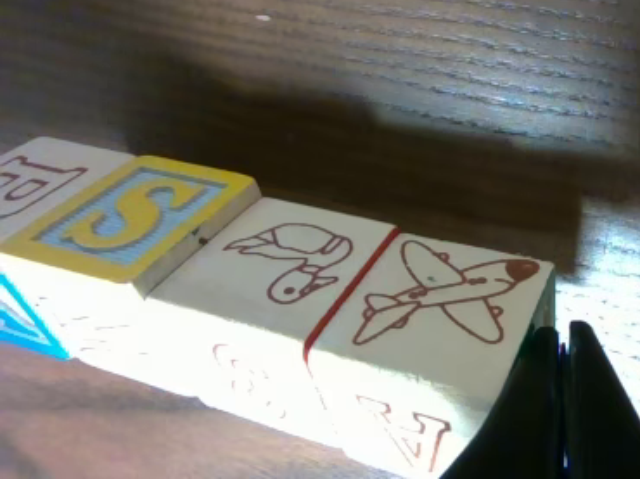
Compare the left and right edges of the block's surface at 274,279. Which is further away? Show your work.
Normal (right, down, forward): (-0.24, -0.72, -0.65)
Result: left
